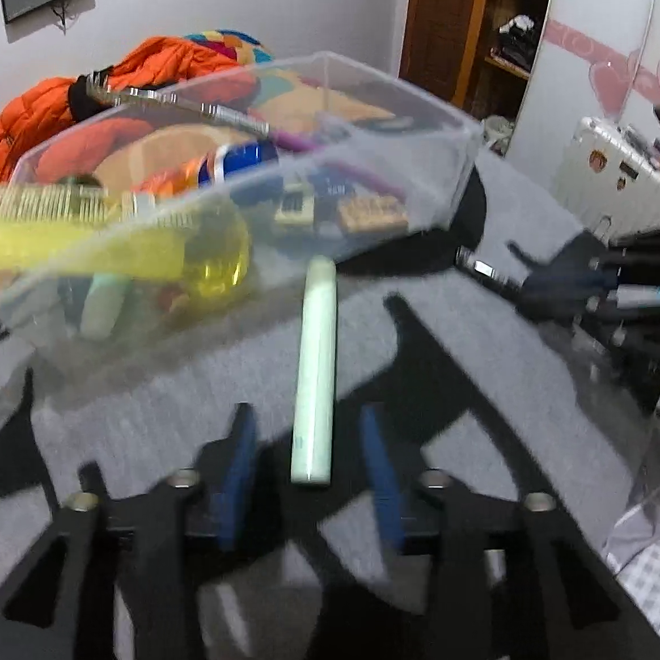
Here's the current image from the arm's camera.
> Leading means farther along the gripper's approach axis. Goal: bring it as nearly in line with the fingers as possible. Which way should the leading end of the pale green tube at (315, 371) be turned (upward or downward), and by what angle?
turn it 41 degrees downward
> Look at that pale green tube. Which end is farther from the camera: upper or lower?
the upper end
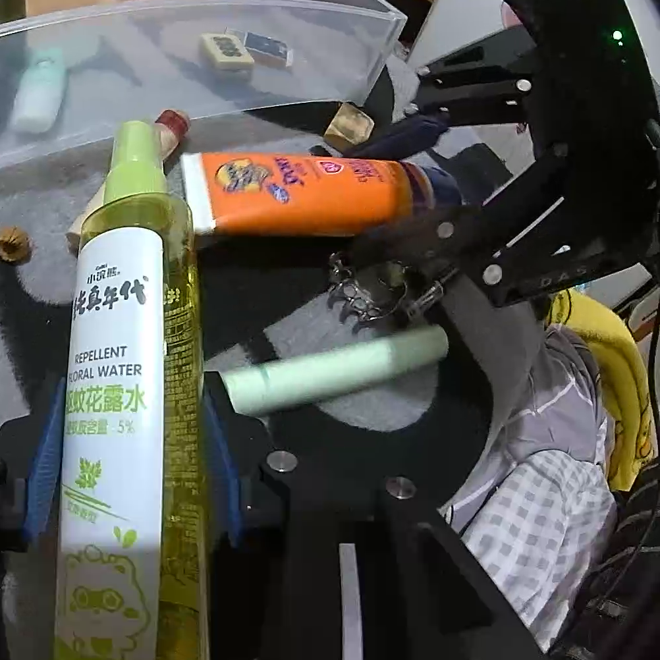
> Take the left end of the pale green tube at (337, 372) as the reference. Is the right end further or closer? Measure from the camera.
further
